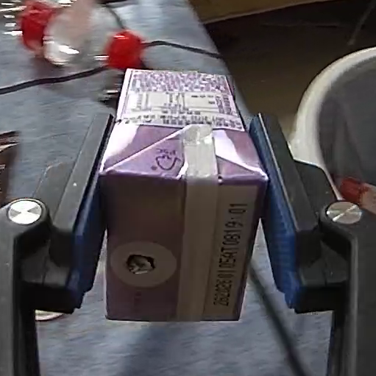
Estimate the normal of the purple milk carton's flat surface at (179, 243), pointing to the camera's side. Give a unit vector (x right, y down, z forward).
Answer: x=0.03, y=0.51, z=-0.86
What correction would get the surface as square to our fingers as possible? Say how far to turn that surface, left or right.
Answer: 0 deg.
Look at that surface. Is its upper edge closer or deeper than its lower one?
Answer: Closer.
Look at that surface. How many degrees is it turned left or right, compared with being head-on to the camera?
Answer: 1 deg right.
